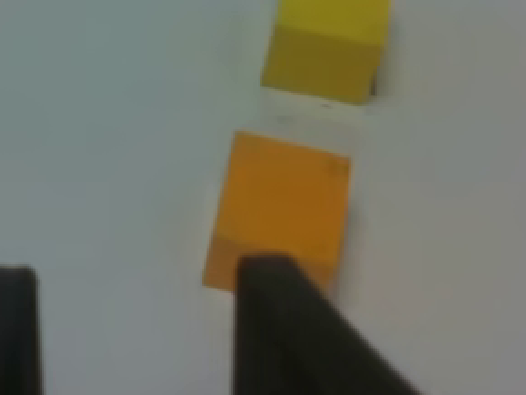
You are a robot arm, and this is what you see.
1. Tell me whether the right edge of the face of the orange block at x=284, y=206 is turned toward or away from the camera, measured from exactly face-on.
Away.
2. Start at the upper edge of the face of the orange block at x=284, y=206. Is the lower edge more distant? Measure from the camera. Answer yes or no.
No.
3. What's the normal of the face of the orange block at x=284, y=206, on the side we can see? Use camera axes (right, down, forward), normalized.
[0.17, -0.46, -0.87]
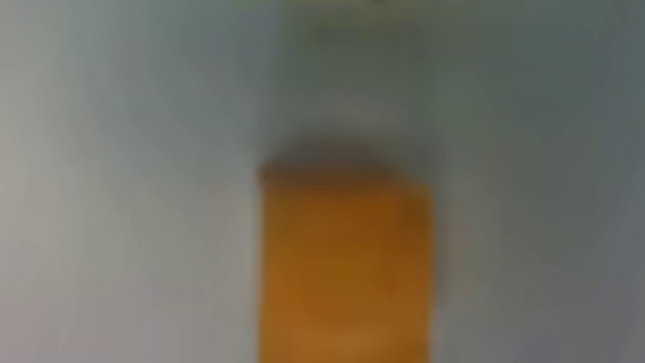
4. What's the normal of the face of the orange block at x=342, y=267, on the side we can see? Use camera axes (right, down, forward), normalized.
[0.13, 0.13, -0.98]
